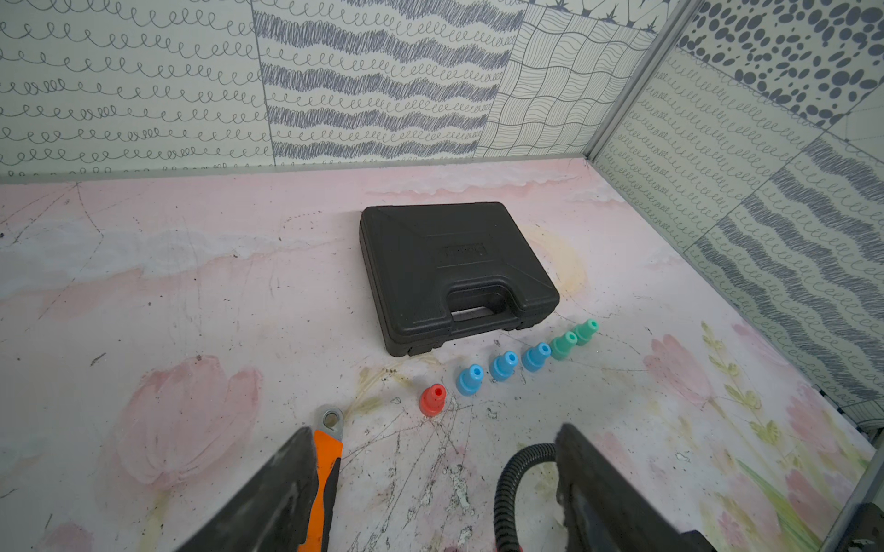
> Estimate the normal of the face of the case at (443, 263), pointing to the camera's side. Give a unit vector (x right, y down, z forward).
x=0.26, y=-0.59, z=-0.76
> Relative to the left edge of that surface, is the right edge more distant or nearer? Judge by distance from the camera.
More distant.
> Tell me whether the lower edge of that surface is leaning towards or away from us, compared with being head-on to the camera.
Towards.
